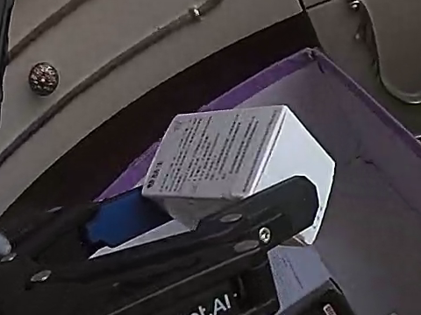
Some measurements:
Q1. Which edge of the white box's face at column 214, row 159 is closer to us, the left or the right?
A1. right

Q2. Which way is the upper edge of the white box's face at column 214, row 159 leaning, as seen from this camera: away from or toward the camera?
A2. away

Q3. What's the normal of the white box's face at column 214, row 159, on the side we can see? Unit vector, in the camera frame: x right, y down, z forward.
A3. x=-0.62, y=-0.52, z=-0.58

